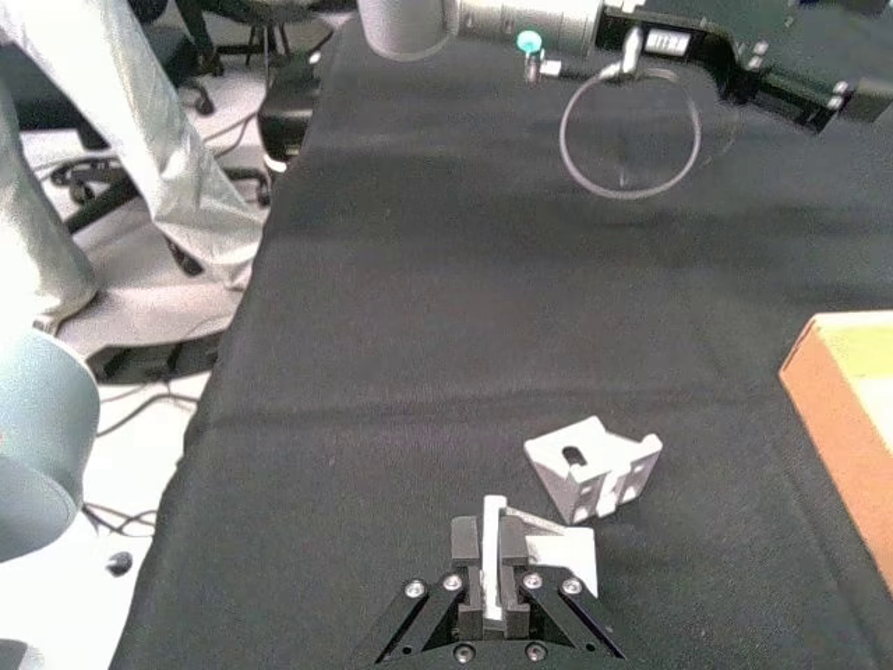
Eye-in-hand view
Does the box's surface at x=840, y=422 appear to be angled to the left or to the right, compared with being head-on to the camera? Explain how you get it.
Normal (right, down, forward): x=-1.00, y=0.02, z=0.04
Result: Left.
